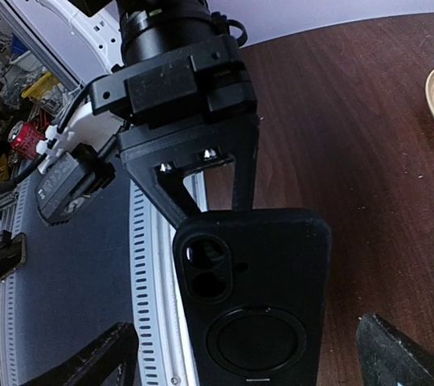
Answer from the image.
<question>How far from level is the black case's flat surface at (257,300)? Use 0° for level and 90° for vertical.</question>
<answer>40 deg.</answer>
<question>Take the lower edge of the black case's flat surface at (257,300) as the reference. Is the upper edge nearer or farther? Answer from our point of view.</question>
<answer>Nearer.</answer>
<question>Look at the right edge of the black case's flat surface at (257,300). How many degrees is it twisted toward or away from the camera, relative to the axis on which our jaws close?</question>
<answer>Away by 1 deg.</answer>
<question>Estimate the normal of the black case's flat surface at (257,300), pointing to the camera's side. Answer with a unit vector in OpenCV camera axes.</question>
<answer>[-0.09, 0.23, -0.97]</answer>
